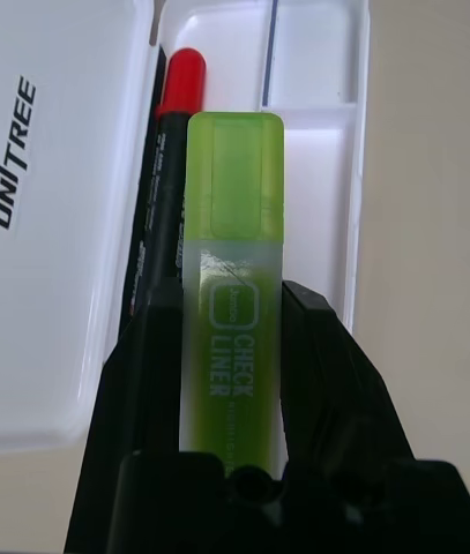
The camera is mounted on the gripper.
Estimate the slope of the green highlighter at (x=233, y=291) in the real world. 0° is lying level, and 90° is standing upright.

2°.

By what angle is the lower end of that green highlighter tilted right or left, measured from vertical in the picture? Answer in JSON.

{"direction": "right", "degrees": 1}

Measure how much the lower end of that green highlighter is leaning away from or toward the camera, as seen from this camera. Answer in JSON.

{"direction": "toward", "degrees": 7}

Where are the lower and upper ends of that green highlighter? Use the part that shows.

(x=235, y=474) and (x=232, y=111)

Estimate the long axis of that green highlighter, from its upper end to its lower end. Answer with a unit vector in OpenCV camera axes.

[0.01, 0.99, -0.13]

